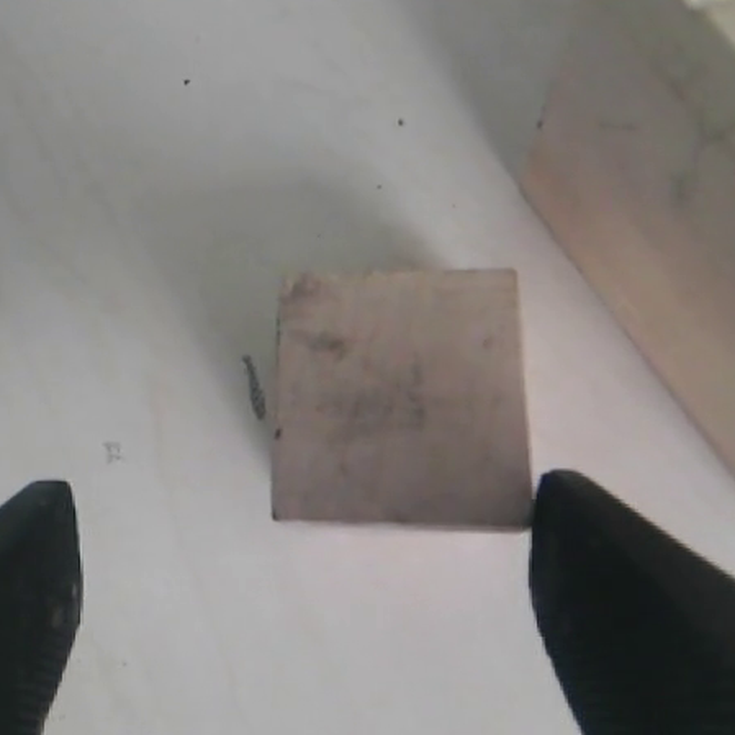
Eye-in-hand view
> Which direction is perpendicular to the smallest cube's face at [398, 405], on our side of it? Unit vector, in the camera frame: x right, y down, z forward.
(-0.08, -0.24, -0.97)
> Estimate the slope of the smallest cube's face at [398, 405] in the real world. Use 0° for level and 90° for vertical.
2 deg
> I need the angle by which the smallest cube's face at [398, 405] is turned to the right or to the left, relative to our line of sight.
2 deg left
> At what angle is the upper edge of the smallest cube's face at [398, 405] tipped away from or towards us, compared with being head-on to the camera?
12 deg away
